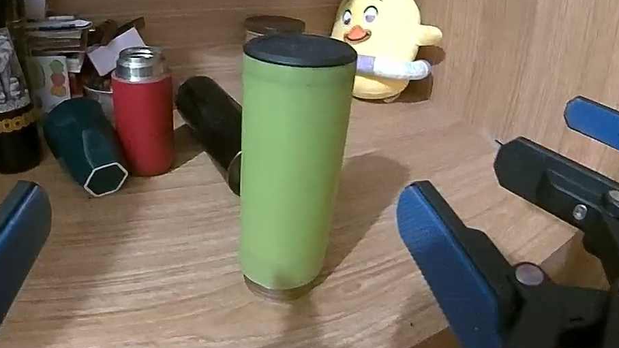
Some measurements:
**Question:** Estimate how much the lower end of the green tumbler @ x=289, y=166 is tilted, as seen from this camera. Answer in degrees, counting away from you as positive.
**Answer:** 35

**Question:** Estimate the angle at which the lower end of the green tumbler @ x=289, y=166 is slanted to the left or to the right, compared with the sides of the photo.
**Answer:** 5 degrees left.

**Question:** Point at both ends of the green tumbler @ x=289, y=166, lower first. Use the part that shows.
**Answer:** x=276, y=297 and x=297, y=33

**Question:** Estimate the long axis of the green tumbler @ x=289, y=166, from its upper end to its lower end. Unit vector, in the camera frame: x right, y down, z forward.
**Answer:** [-0.08, 0.84, 0.53]

